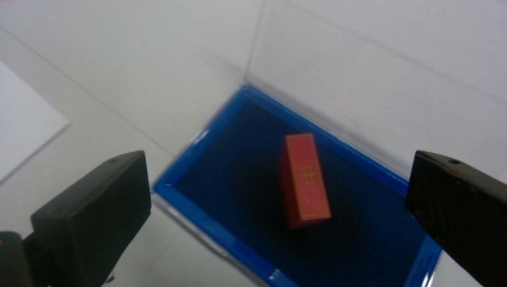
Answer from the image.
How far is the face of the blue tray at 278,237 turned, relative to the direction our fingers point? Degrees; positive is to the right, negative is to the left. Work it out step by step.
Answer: Normal (right, down, forward): x=0.01, y=-0.40, z=-0.91
Fingers: x=-0.01, y=-0.31, z=0.95
Result: 0
